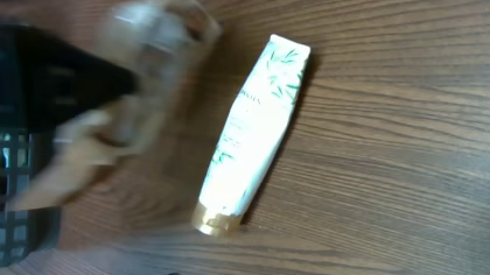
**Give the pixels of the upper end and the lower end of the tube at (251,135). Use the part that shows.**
(289,38) and (211,235)

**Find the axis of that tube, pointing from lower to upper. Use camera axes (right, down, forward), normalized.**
(0.36, -0.93, -0.11)

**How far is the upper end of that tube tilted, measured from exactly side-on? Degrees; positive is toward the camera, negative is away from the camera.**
6

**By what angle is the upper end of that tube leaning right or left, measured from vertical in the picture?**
22 degrees right.

